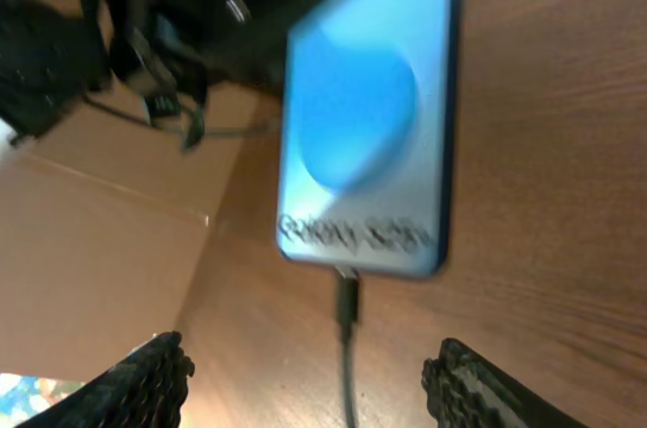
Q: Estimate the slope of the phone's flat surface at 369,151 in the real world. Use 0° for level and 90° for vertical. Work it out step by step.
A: Normal (right, down, forward): (-0.67, -0.06, -0.74)
Up: (-0.79, -0.33, -0.53)
Result: 21 degrees
